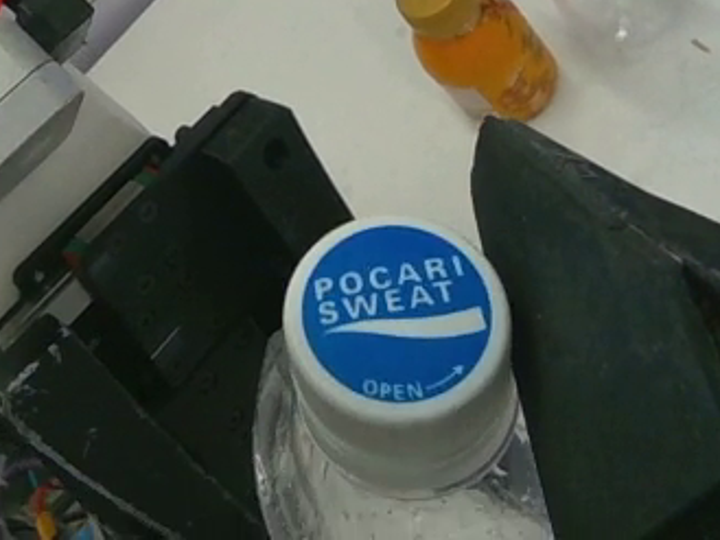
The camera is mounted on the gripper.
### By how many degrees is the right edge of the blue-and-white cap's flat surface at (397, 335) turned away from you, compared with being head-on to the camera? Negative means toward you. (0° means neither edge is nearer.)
-3

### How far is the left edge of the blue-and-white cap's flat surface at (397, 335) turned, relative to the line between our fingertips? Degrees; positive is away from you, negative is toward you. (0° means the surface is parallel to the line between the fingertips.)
11

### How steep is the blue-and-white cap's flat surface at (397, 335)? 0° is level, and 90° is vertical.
24°

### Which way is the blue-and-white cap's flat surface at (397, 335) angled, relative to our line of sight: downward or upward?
Up

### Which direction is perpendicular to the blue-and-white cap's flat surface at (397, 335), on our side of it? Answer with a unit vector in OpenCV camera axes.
(-0.08, -0.43, -0.90)

